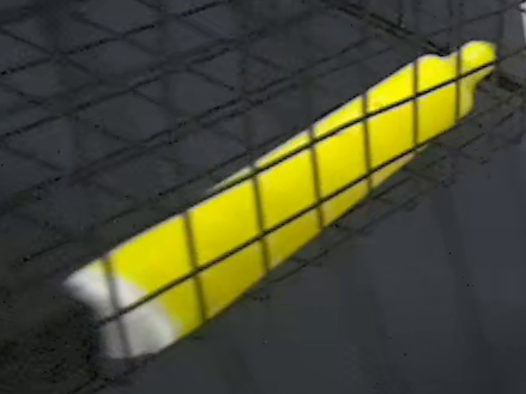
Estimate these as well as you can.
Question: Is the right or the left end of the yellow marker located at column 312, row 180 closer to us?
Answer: Left

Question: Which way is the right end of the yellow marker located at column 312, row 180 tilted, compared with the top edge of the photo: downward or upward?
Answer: Up

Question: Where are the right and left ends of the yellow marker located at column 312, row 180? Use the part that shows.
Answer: column 490, row 44 and column 92, row 347

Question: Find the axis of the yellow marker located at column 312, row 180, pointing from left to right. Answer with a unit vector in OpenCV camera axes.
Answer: (0.52, -0.52, 0.68)

